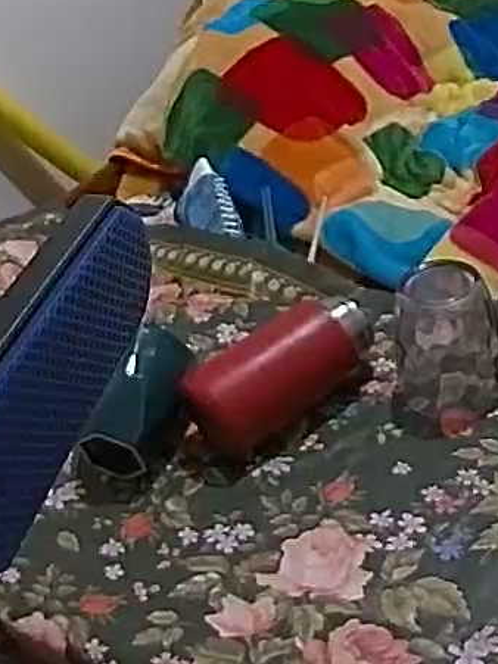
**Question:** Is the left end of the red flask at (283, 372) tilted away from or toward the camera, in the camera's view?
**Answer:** toward the camera

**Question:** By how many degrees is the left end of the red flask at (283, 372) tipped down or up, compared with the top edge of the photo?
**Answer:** 35° down

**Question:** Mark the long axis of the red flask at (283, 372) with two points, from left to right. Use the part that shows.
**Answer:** (198, 431) and (366, 311)

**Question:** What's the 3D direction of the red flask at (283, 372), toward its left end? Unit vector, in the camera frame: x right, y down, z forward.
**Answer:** [-0.78, 0.55, -0.29]

